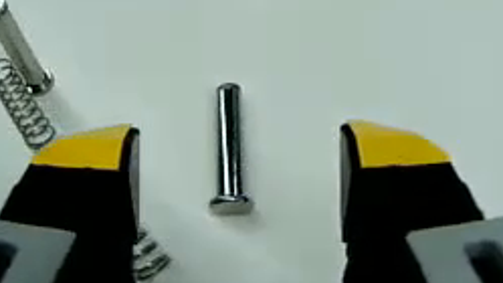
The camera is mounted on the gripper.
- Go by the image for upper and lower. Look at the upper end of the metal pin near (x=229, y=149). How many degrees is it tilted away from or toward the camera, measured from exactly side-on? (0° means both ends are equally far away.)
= away by 31°
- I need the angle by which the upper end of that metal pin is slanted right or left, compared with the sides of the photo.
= left by 2°
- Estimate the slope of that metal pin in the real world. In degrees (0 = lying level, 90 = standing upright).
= 6°
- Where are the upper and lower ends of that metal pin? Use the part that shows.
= (x=227, y=83) and (x=231, y=213)
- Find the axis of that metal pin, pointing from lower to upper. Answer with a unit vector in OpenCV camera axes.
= x=-0.06, y=-0.86, z=0.51
